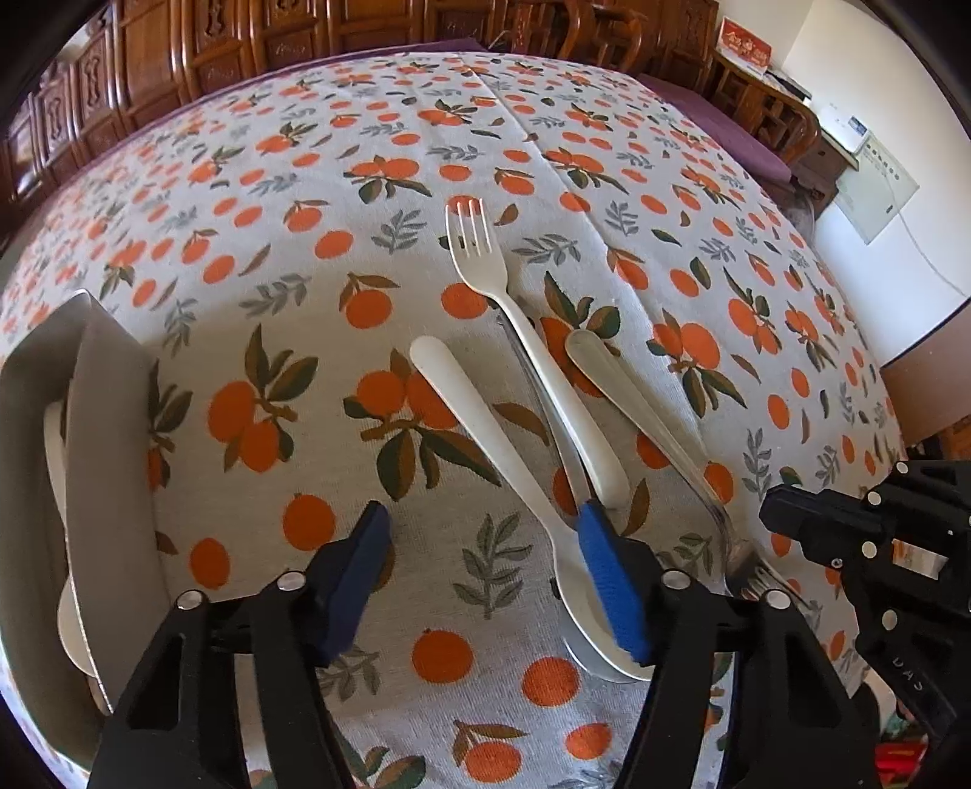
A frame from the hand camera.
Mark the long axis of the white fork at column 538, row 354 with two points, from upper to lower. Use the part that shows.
column 442, row 208 and column 625, row 506

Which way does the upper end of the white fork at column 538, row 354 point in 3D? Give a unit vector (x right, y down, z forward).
(-0.43, -0.83, 0.36)

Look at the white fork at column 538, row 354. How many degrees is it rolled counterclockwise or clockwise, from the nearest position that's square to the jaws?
counterclockwise by 31 degrees

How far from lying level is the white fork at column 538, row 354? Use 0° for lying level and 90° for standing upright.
2 degrees

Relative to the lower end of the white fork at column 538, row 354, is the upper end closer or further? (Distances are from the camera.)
further

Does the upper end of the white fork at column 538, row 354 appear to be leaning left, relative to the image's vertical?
yes

